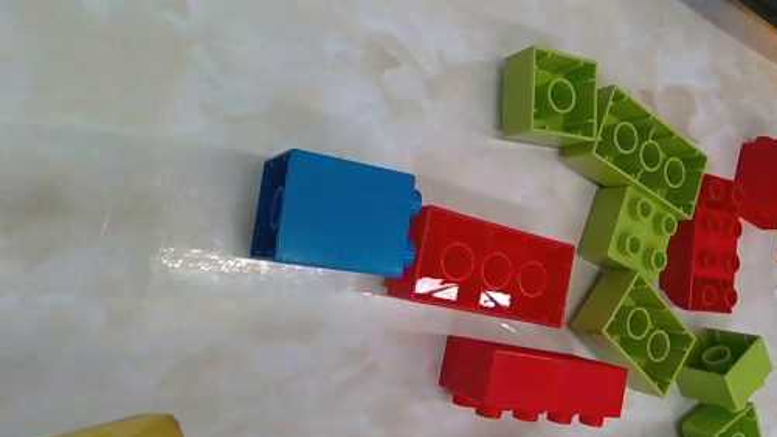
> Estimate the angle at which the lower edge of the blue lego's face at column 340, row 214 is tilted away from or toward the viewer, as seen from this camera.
Toward by 3°.
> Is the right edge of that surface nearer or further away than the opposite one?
Further away.
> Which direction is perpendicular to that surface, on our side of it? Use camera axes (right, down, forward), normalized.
(0.40, -0.05, -0.91)
